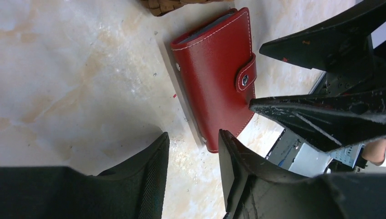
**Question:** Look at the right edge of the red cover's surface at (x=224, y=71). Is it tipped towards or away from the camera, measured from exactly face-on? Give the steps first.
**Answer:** Normal (right, down, forward): [0.64, 0.30, -0.71]
Result: away

